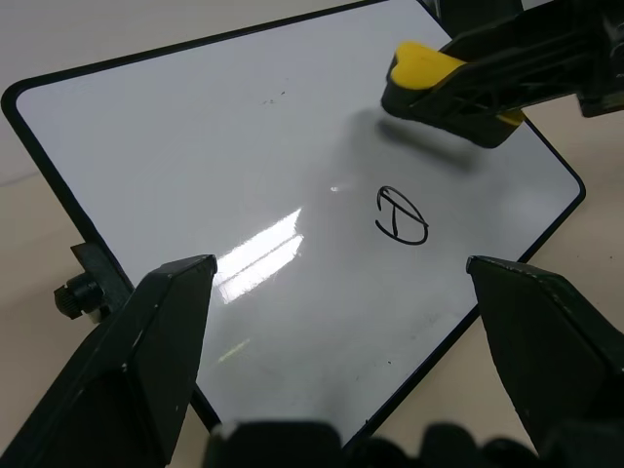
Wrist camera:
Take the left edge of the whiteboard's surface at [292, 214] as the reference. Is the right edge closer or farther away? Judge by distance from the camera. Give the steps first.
Normal (right, down, forward): [0.33, -0.40, -0.85]
Result: Farther away.
